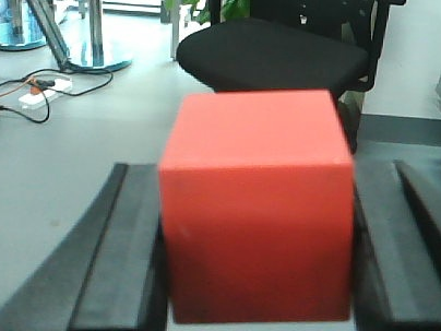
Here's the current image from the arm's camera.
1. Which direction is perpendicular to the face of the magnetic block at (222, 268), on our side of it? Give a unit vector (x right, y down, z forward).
[-0.02, 0.54, -0.84]
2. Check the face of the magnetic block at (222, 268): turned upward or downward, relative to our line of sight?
Downward
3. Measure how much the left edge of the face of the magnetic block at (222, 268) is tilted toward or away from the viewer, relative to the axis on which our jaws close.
1 degree toward the viewer
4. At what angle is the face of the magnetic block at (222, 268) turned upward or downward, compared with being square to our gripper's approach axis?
1 degree upward
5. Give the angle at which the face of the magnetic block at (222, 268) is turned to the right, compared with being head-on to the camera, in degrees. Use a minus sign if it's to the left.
-1
